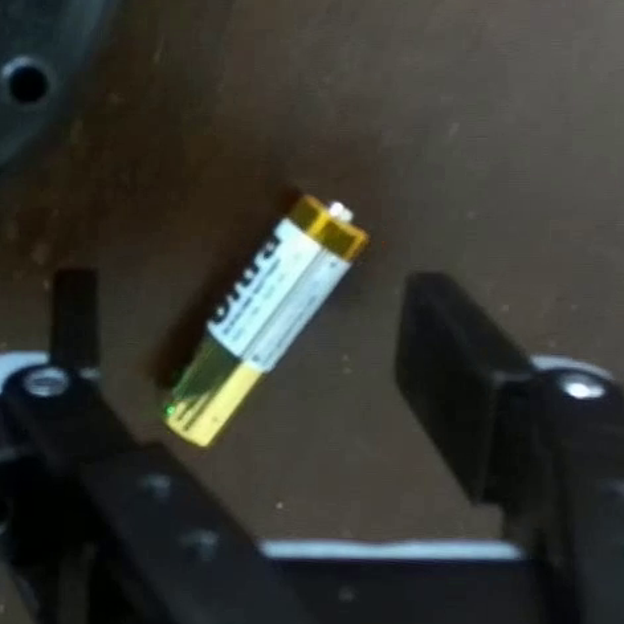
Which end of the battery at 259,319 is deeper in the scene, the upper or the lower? the lower end
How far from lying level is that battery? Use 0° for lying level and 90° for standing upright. 3°
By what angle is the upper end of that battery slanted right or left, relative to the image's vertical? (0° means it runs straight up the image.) 35° right
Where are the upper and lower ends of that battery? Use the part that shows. 341,204 and 178,434
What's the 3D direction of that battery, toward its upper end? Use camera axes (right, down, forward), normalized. (0.57, -0.81, -0.12)
